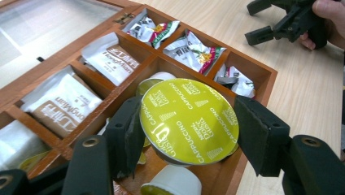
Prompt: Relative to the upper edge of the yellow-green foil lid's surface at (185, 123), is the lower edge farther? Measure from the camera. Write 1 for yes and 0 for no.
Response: 0

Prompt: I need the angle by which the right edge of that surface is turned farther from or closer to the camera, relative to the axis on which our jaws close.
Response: farther by 5 degrees

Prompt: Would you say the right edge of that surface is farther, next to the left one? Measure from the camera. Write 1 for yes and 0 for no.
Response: 1

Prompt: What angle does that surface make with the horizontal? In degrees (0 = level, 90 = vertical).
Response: 5 degrees

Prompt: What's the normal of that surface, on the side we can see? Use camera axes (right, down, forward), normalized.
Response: (0.09, -0.59, -0.80)

